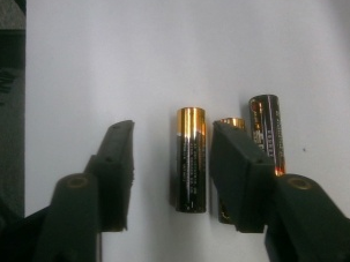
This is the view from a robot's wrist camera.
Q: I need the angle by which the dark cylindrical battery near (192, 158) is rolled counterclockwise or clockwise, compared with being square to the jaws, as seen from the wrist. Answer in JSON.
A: {"direction": "CW", "degrees": 4}
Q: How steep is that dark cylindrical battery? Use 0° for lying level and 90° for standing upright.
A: 4 degrees
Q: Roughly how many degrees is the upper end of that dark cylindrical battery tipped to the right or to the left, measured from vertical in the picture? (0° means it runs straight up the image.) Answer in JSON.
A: {"direction": "right", "degrees": 2}
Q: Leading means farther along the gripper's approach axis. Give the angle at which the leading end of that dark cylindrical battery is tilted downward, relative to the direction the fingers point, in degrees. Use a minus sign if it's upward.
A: -62
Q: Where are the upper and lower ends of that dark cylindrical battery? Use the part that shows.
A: (193, 107) and (190, 212)
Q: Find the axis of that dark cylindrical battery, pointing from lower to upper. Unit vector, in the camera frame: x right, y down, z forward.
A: [0.04, -0.99, 0.16]
